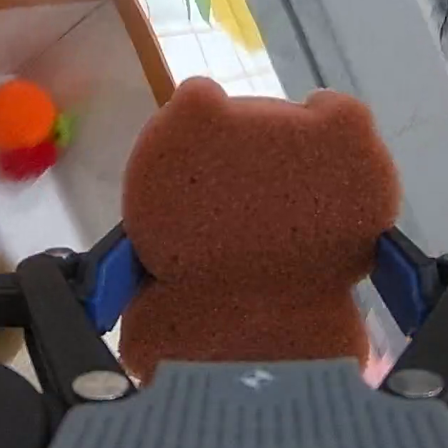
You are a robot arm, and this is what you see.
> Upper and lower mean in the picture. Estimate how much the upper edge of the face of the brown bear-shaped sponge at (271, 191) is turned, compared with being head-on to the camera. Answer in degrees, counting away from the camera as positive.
-12
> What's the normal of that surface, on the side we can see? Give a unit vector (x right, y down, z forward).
(0.04, 0.27, -0.96)
